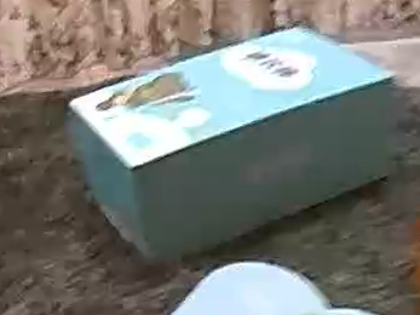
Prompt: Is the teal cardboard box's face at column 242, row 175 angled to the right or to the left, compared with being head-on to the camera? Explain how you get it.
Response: Normal (right, down, forward): [0.45, 0.36, -0.82]
Result: to the right

